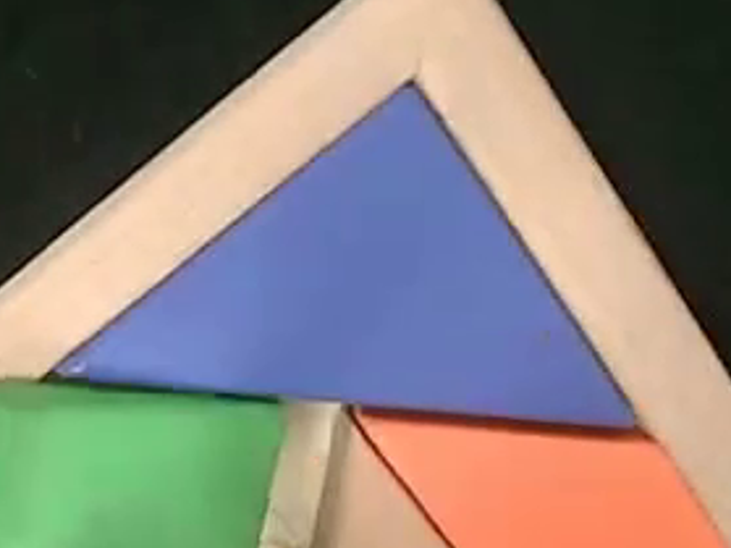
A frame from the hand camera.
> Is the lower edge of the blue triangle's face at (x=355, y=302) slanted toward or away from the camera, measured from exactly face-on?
away from the camera
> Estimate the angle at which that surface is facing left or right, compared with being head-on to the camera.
right by 13 deg
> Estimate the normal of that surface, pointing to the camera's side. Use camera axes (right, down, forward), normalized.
(0.22, 0.30, -0.93)
